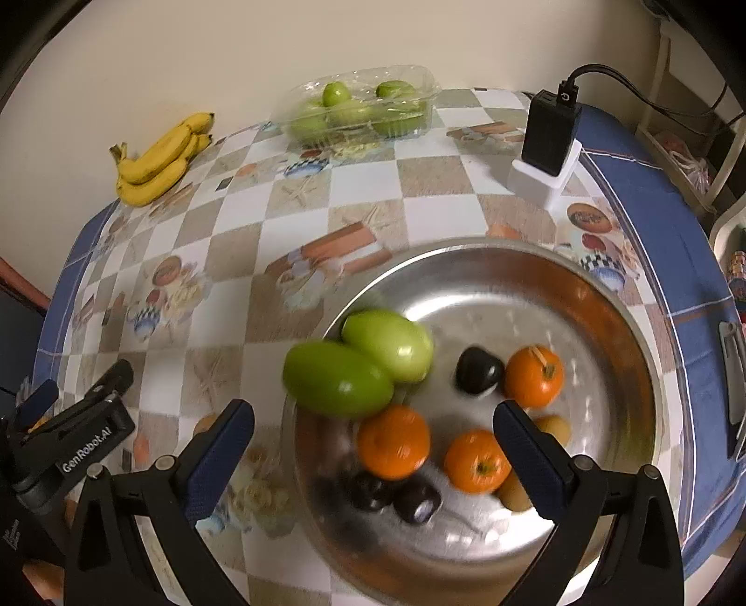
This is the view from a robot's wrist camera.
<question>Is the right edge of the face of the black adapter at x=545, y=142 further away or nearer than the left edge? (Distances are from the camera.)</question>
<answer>nearer</answer>
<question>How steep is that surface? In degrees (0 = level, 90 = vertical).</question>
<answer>89°</answer>
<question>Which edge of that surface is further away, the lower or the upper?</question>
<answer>lower</answer>
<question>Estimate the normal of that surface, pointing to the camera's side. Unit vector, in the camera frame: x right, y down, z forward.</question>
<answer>(-0.60, 0.77, -0.23)</answer>
